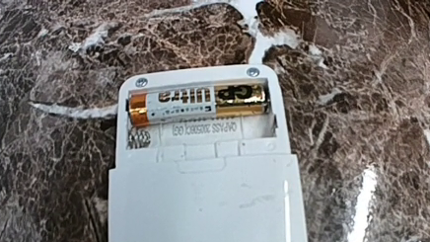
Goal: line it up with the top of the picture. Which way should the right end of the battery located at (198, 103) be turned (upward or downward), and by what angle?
turn it 5° downward
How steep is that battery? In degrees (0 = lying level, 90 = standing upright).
1°
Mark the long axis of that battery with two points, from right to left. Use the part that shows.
(269, 98) and (128, 111)
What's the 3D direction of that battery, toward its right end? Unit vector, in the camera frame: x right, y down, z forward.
[1.00, -0.08, 0.01]
